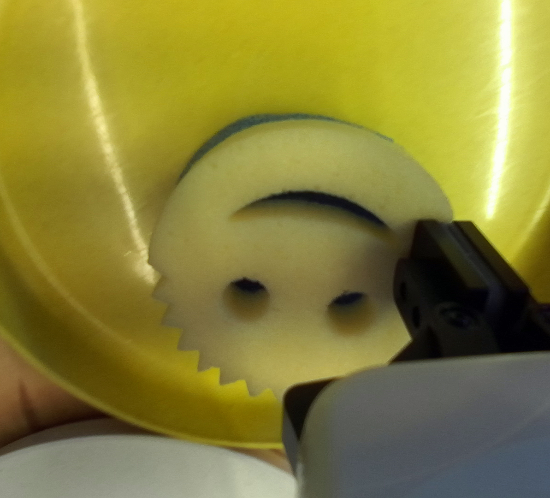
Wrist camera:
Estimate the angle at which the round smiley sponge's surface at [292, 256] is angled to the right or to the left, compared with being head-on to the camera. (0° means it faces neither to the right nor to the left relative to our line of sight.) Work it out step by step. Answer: Normal (right, down, forward): x=0.01, y=0.45, z=-0.89
Result: 2° right
